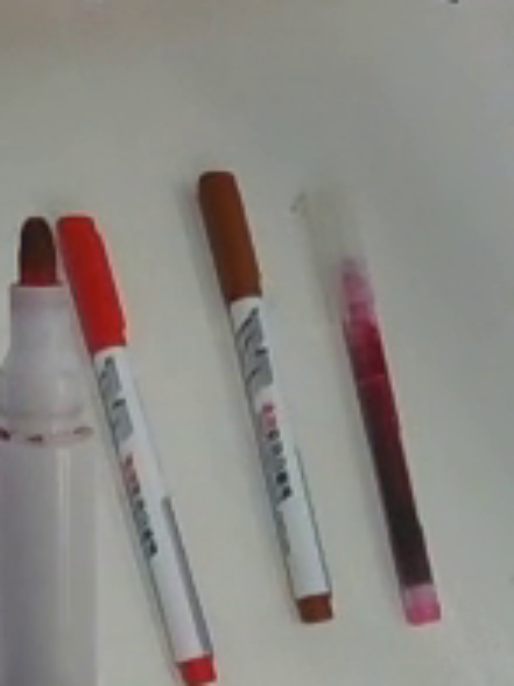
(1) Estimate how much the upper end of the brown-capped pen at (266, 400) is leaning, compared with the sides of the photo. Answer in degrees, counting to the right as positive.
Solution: -13
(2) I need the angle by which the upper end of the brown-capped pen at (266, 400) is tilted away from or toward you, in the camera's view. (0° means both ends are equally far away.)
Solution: Away by 16°.
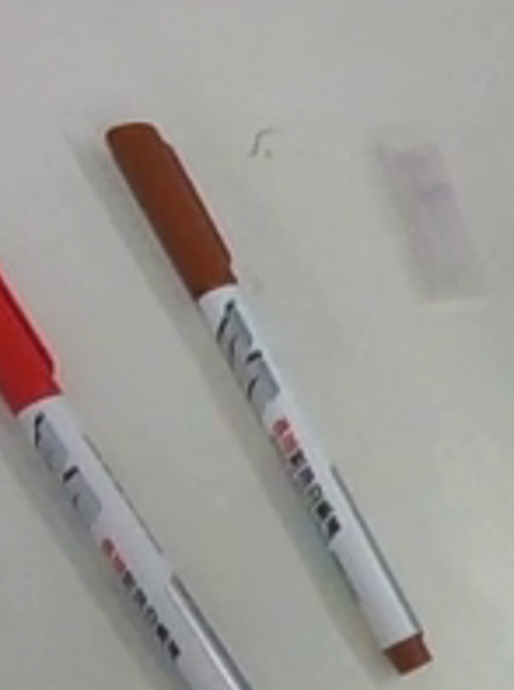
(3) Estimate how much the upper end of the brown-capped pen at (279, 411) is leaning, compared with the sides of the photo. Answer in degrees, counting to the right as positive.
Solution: -28
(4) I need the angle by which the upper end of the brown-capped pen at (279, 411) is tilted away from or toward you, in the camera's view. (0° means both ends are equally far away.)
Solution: Away by 11°.
